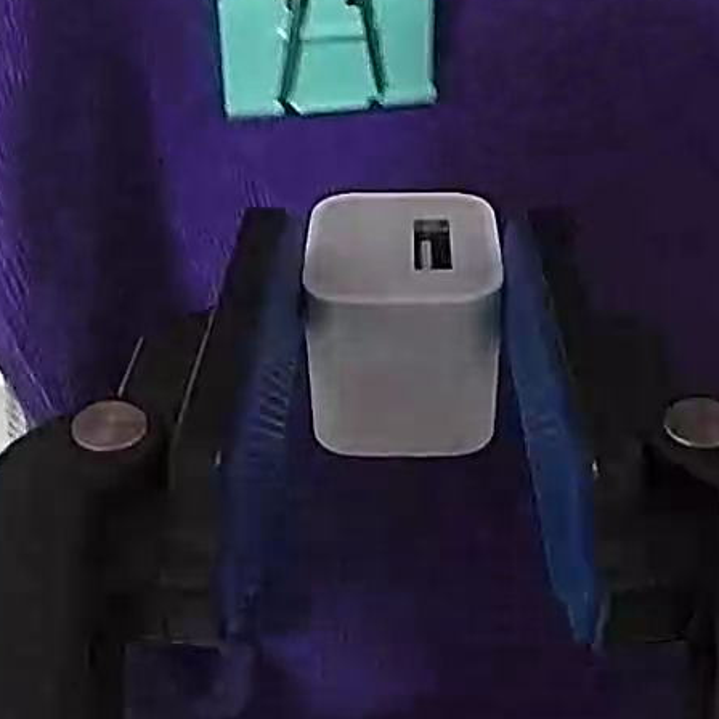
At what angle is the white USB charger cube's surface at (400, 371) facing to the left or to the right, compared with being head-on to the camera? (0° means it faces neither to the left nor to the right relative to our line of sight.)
Left by 1 deg

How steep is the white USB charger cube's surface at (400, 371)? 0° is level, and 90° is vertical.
66 deg

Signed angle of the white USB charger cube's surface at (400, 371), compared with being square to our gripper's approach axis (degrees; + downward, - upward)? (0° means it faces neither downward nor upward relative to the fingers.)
12

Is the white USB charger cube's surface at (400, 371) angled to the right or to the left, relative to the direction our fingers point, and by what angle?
Left by 1 deg

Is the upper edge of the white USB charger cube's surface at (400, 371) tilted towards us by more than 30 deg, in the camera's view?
Yes

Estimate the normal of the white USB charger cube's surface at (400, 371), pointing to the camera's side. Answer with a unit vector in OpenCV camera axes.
[-0.04, 0.76, -0.65]

